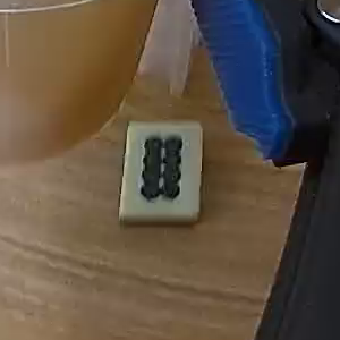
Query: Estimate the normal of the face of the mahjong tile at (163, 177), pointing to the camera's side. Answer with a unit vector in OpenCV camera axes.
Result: x=0.04, y=-0.32, z=-0.95
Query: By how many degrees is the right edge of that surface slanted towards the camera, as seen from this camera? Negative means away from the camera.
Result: -2
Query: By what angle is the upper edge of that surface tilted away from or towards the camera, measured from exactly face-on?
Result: away by 18 deg
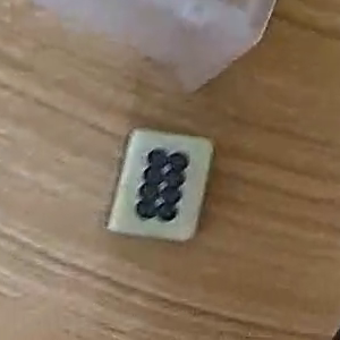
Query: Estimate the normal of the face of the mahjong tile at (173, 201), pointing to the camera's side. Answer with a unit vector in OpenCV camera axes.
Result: x=0.15, y=-0.06, z=-0.99
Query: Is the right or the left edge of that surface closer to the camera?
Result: left
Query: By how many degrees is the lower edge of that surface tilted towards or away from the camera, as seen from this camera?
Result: towards by 1 deg
